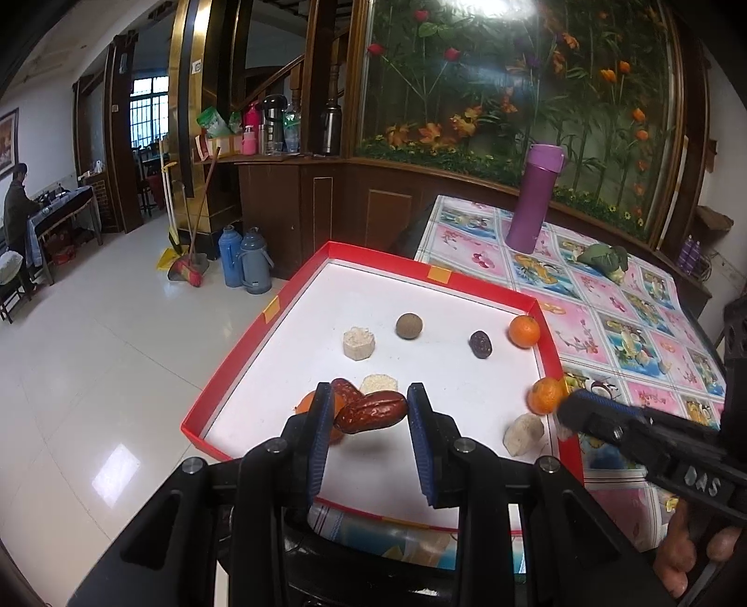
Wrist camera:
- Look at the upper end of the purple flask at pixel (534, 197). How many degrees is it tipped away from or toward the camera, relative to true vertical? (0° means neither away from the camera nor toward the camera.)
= Toward by 1 degree
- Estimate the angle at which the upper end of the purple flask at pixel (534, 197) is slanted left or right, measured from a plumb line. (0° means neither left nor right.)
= Left by 3 degrees
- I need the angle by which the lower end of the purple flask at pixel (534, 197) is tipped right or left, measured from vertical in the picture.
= Left by 16 degrees
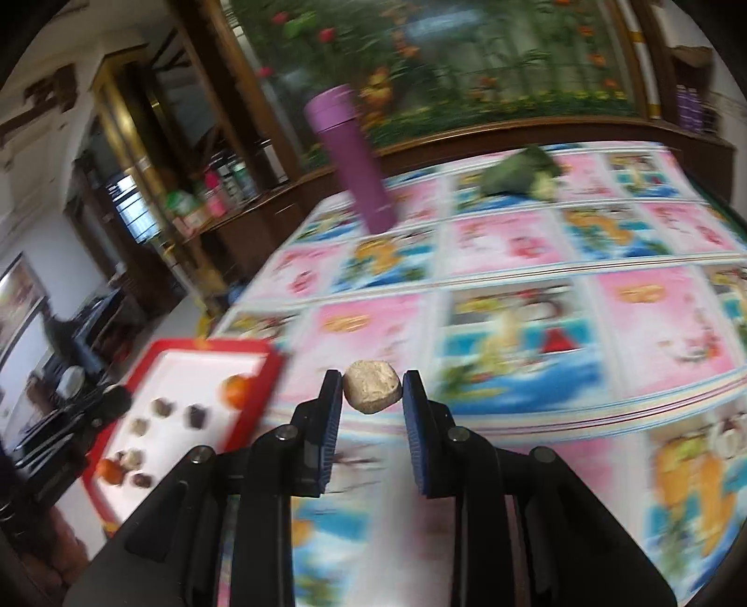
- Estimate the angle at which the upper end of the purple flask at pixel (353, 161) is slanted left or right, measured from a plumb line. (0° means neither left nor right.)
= Left by 3 degrees
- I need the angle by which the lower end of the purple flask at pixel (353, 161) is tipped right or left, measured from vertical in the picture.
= Right by 26 degrees
